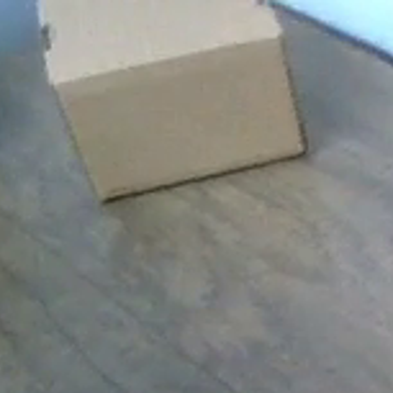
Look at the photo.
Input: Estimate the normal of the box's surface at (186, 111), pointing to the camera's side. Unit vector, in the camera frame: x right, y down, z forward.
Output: x=0.10, y=0.48, z=-0.87
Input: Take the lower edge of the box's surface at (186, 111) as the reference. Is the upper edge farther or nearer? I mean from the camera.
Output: Nearer.
